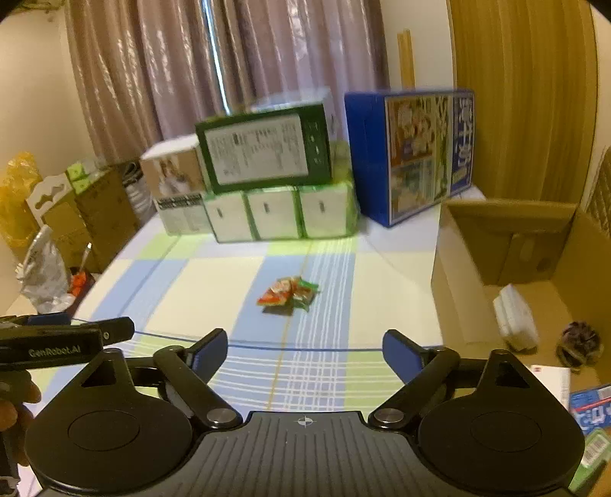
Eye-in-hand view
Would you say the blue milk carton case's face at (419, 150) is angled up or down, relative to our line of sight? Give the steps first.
Normal (right, down, forward): x=0.49, y=0.43, z=-0.76
Result: down

